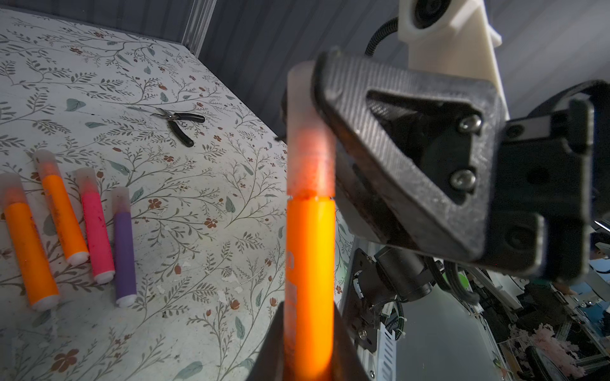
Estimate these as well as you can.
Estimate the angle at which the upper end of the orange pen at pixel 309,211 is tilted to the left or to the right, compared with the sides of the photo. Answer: Left by 1 deg
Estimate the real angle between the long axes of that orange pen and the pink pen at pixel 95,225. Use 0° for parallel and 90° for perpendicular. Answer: 37 deg
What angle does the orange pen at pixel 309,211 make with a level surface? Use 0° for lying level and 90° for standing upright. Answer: 36 deg
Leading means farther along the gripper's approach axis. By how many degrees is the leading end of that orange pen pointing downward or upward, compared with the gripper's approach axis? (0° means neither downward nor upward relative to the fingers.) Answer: Up by 61 deg
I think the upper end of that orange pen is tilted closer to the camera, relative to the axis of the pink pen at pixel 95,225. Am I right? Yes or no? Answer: Yes
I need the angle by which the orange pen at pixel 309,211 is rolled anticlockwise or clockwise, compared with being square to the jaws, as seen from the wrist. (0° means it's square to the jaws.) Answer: Anticlockwise by 1 deg
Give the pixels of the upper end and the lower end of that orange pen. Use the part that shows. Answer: 305,61 and 313,380
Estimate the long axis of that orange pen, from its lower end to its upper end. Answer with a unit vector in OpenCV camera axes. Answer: [-0.03, -1.00, 0.05]
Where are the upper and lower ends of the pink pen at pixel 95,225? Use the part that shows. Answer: 85,167 and 106,283
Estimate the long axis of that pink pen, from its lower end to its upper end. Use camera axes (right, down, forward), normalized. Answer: [-0.52, -0.77, 0.37]
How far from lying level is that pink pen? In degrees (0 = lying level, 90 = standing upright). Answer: 0 deg
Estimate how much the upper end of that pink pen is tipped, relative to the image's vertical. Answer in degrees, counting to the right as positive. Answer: -10
